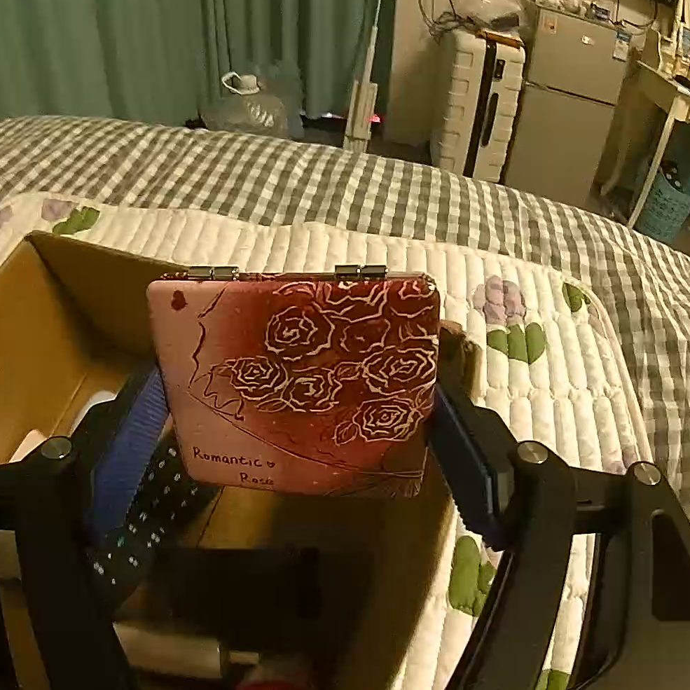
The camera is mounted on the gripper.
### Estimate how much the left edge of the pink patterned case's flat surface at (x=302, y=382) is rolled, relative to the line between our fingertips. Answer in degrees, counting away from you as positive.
8

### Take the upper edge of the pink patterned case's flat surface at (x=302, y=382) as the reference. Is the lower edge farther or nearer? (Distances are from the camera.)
Farther.

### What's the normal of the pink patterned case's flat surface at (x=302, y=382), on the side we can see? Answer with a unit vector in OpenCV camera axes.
[-0.02, 0.40, -0.92]

